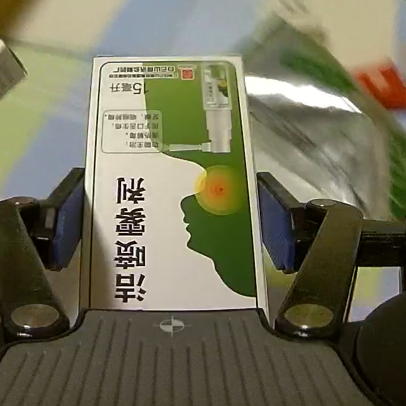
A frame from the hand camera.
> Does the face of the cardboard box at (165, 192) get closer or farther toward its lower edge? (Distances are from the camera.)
closer
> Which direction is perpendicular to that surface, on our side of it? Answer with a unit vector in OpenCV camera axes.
(0.04, -0.35, -0.94)
